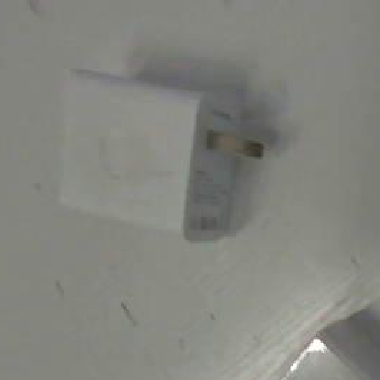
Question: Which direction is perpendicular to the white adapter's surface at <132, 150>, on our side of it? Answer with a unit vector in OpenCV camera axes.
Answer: [-0.54, -0.05, -0.84]

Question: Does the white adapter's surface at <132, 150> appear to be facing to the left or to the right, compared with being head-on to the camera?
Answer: To the left

